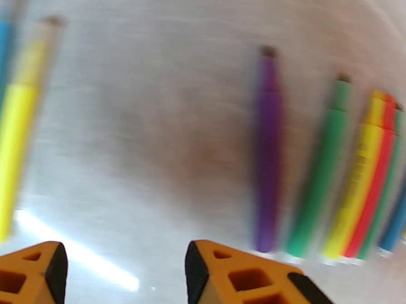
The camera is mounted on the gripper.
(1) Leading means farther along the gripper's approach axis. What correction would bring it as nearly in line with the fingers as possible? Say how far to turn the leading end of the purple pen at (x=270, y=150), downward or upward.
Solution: turn it 52 degrees down
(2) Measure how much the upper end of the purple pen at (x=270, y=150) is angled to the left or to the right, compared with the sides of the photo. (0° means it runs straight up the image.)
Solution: 2 degrees right
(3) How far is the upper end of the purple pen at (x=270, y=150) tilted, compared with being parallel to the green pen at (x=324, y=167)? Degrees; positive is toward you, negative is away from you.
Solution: 4
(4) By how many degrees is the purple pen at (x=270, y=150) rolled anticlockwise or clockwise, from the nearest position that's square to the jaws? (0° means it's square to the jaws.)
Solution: 4 degrees clockwise
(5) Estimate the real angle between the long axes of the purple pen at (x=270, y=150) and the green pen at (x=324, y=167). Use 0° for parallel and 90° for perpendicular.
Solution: 17 degrees
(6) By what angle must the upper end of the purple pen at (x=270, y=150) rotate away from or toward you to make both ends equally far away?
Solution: 0 degrees
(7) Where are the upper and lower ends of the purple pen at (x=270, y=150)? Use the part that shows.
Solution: (x=266, y=46) and (x=260, y=252)
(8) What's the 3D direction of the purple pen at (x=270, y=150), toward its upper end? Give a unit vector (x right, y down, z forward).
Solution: [0.02, -1.00, 0.00]
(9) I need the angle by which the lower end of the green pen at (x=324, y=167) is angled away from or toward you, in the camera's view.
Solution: 4 degrees toward
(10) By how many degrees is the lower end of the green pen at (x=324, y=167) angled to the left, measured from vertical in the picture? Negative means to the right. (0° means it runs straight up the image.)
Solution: 16
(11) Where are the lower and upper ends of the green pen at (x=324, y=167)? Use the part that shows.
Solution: (x=290, y=255) and (x=343, y=74)
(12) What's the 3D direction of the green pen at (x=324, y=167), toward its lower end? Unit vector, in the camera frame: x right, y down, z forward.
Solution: [-0.31, 0.95, 0.00]
